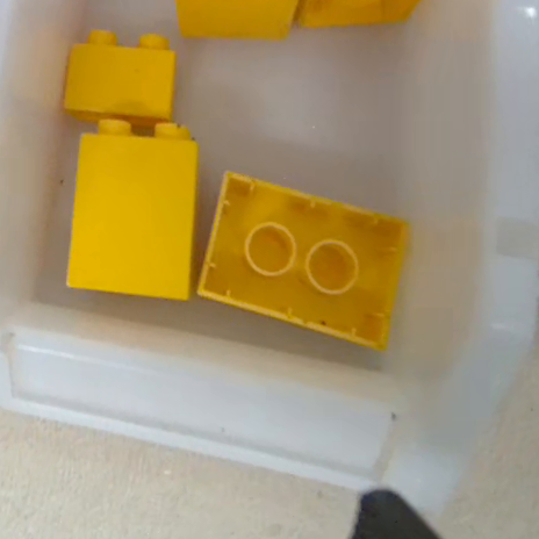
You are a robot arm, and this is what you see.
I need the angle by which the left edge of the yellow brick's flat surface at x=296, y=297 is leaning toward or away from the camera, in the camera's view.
Toward the camera by 7°
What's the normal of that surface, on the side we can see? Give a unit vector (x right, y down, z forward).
(0.08, -0.01, -1.00)
